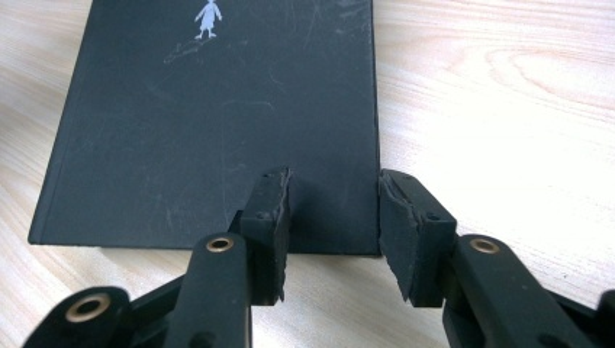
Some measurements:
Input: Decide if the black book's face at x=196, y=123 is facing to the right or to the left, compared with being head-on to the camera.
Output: left
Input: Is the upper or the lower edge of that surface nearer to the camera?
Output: lower
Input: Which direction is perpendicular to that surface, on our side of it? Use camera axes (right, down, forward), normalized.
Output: [-0.13, -0.29, -0.95]
